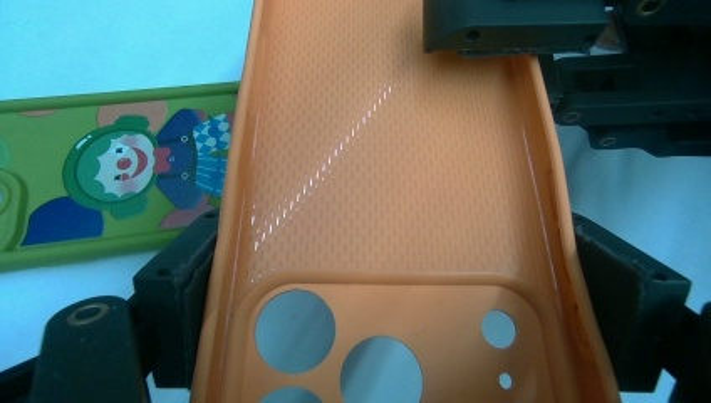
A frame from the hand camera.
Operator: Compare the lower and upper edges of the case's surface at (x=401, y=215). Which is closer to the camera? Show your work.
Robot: Normal (right, down, forward): x=0.04, y=-0.38, z=-0.92
Result: lower
